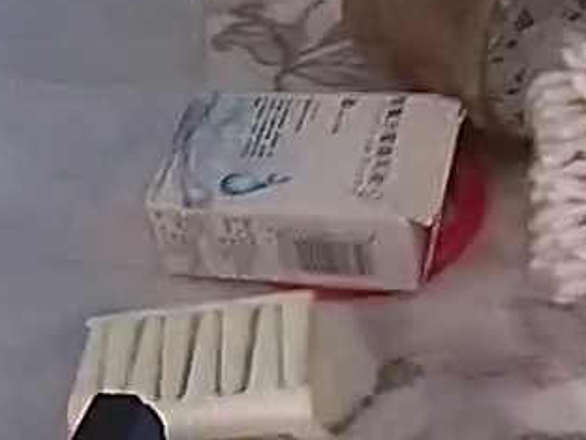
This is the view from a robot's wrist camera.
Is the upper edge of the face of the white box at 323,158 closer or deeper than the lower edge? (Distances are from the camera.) Deeper.
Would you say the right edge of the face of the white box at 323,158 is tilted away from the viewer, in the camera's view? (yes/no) No.
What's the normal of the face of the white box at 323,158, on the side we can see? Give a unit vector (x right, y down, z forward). x=-0.18, y=-0.69, z=-0.70
